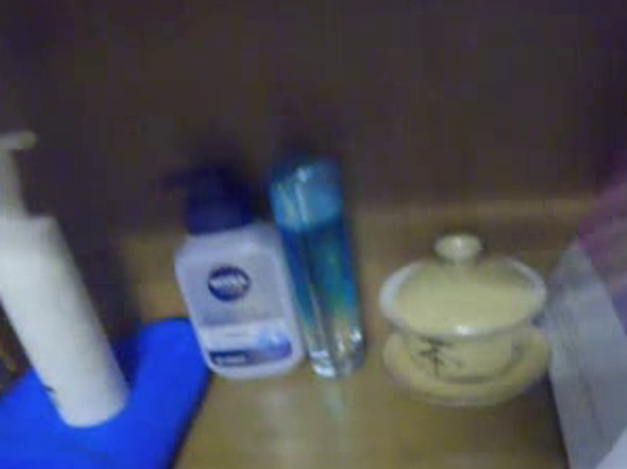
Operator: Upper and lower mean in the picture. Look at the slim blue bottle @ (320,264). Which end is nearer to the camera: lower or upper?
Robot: upper
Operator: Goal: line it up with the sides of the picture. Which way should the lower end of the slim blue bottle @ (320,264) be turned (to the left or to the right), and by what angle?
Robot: turn it 10° left
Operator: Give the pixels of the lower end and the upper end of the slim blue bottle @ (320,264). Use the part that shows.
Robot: (341,375) and (301,153)
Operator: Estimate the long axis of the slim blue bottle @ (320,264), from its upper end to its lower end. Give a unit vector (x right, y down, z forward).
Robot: [0.14, 0.87, 0.47]
